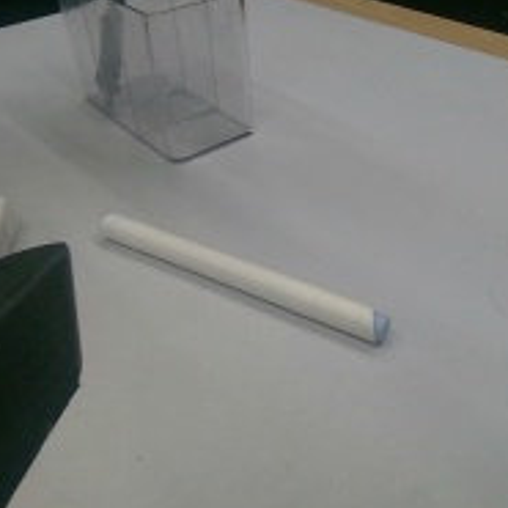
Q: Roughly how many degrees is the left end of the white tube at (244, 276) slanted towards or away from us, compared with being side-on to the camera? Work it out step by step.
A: Ends: left (100, 222); right (387, 329)
Axis, right to left (right, down, forward): [-0.84, -0.30, 0.46]
Result: 29° away.
